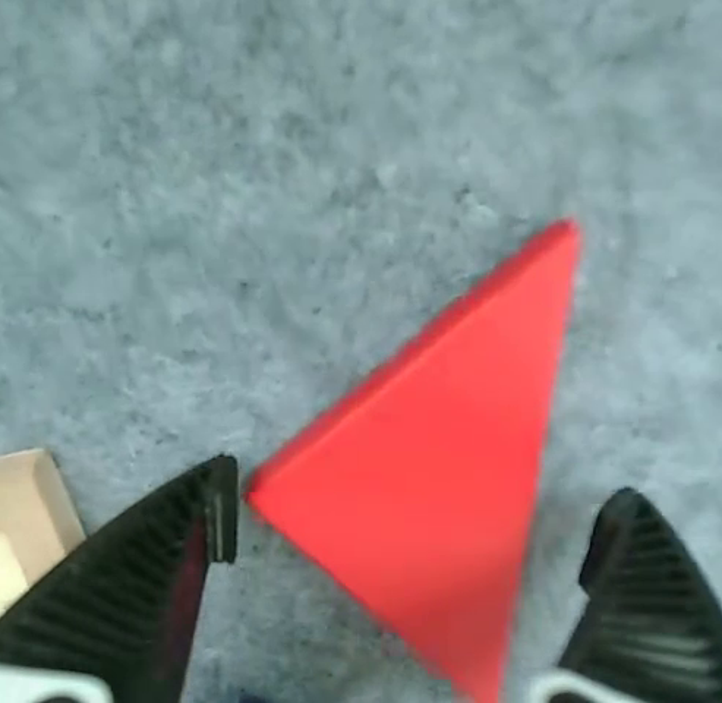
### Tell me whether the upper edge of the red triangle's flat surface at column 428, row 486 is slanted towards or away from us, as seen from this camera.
Towards.

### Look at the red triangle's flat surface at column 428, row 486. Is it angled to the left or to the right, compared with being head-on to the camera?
Right.

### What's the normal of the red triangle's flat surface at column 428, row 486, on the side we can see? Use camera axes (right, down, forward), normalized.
x=0.12, y=0.35, z=-0.93

